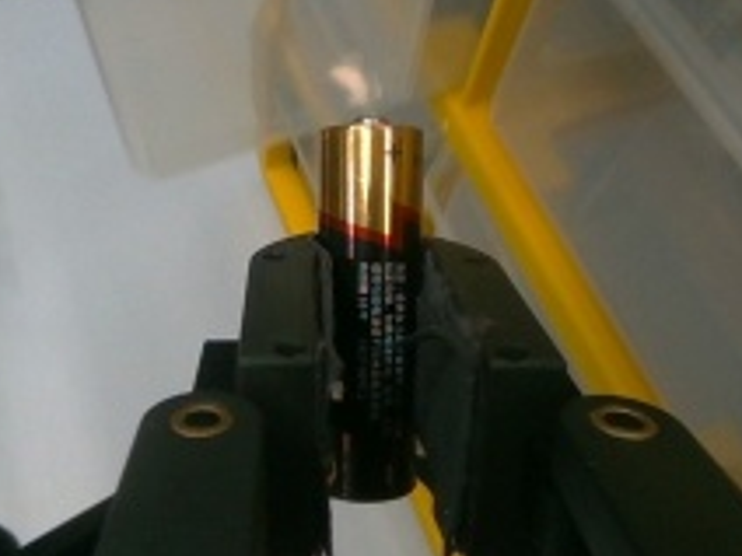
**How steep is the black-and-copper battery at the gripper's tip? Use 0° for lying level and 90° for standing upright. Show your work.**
Ends: upper (372, 120); lower (380, 499)
Axis, lower to upper (right, down, forward): (-0.02, -1.00, 0.02)
Up: (0.12, -0.43, -0.90)
Result: 24 degrees

